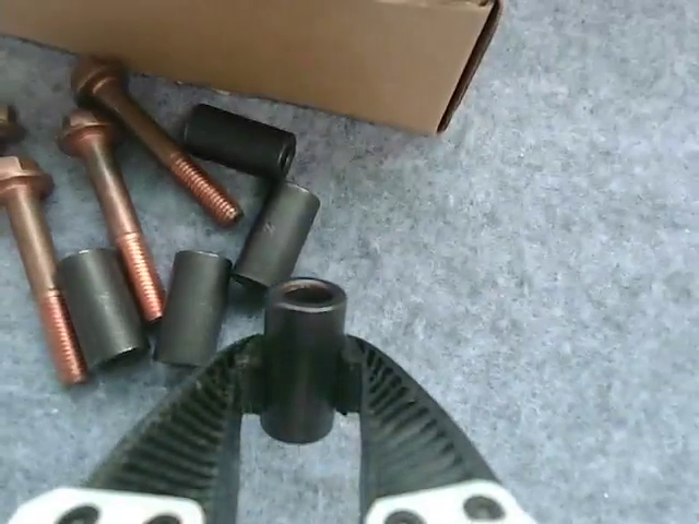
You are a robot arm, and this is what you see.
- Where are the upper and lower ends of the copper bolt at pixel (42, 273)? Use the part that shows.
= (13, 156) and (71, 384)
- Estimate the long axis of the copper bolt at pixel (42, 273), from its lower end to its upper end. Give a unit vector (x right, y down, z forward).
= (-0.35, -0.92, 0.18)
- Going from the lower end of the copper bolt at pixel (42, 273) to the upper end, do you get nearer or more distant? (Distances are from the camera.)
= More distant.
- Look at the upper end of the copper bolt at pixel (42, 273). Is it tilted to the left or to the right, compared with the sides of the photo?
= Left.
